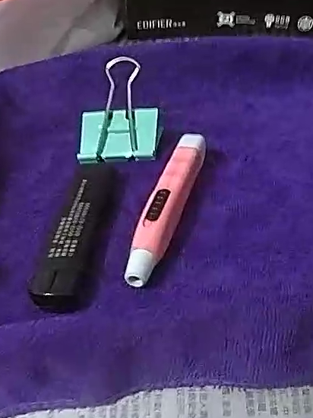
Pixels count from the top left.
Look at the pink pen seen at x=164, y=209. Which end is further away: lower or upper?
Upper
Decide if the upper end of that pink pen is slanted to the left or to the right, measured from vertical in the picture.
Right
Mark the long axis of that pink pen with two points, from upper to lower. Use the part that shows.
x=198, y=134 and x=134, y=287
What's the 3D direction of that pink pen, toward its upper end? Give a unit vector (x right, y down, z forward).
[0.28, -0.70, 0.66]
